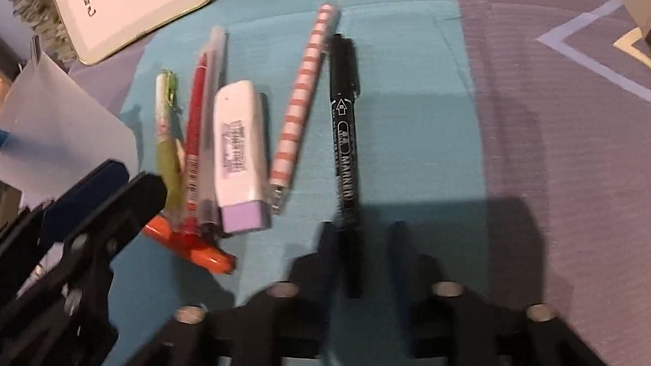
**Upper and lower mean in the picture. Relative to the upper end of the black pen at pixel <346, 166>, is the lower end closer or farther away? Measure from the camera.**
closer

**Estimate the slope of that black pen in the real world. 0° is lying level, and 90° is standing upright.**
2°

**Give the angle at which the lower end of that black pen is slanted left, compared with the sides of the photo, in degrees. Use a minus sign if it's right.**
-3

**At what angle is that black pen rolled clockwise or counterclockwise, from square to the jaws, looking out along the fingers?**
counterclockwise by 5°

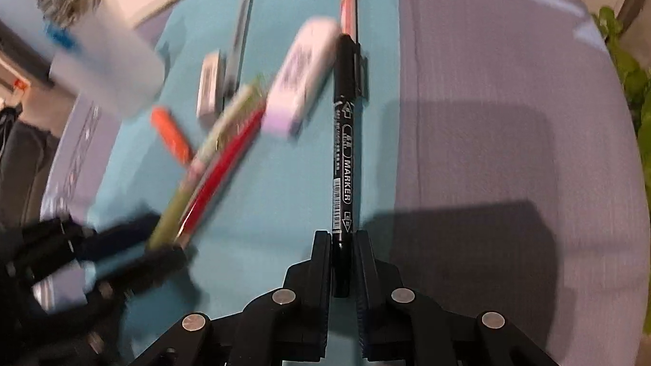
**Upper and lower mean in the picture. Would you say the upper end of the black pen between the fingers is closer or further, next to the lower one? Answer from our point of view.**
further

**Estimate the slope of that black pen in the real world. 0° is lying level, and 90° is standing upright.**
2°

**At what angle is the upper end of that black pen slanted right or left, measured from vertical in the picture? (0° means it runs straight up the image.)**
right by 1°

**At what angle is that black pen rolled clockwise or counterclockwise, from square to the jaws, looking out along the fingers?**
clockwise by 2°

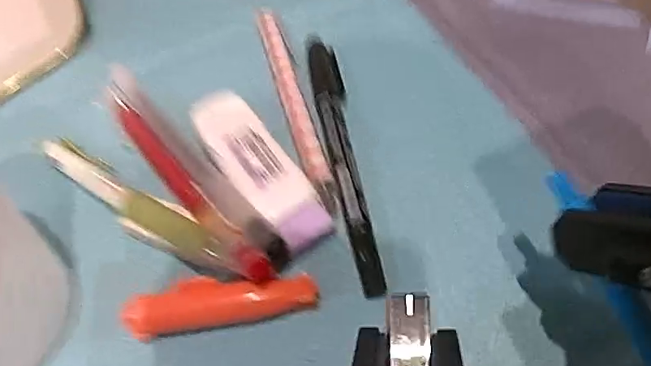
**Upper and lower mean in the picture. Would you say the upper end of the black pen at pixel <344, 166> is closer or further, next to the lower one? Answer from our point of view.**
further

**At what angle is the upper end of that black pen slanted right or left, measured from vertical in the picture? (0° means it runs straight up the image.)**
left by 13°

